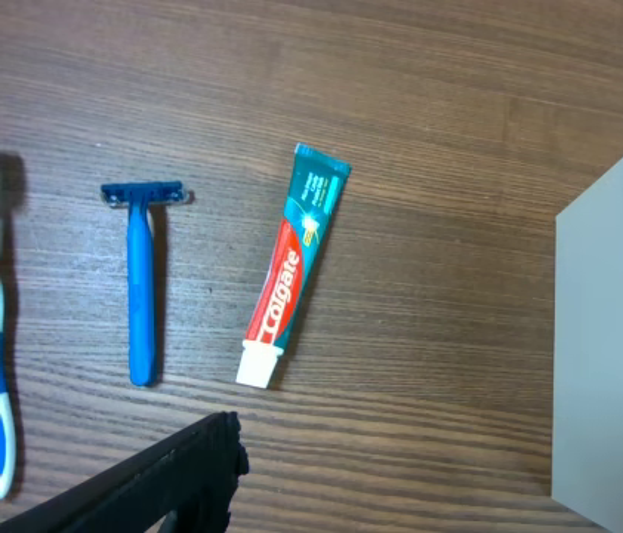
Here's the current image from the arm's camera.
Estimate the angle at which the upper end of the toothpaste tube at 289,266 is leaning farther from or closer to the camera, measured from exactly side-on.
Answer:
16° farther
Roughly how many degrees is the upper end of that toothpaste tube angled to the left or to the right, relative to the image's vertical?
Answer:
18° right
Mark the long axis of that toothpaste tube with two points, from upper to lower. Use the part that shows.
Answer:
327,153 and 250,385
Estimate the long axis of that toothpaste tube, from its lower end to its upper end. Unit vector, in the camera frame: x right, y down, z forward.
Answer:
(0.27, -0.92, 0.28)
